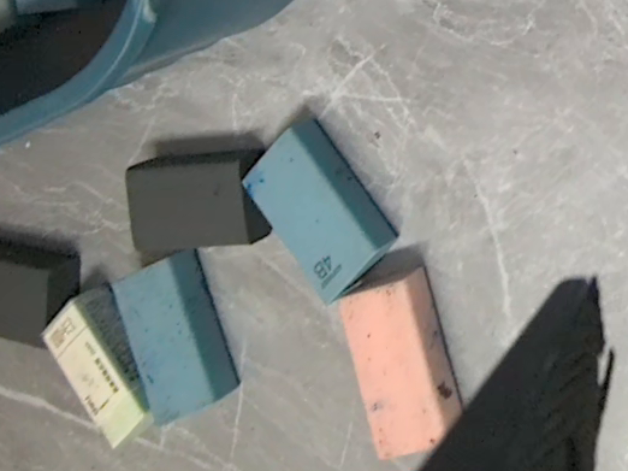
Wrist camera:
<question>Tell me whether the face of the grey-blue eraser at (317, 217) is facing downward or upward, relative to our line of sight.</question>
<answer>Down.</answer>
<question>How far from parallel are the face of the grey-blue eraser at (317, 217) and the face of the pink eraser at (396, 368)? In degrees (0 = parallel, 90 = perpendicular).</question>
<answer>0 deg.</answer>
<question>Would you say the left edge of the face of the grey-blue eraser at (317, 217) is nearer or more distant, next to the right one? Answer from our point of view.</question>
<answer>More distant.</answer>
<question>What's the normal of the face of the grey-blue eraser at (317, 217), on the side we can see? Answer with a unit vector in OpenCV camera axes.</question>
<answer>x=-0.67, y=0.32, z=-0.67</answer>
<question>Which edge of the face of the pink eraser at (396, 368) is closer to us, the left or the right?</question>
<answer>Right.</answer>
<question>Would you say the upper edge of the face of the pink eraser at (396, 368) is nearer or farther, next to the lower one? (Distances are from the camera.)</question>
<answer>Nearer.</answer>
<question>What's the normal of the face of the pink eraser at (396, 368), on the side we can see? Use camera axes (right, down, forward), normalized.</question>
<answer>x=-0.67, y=0.32, z=-0.68</answer>
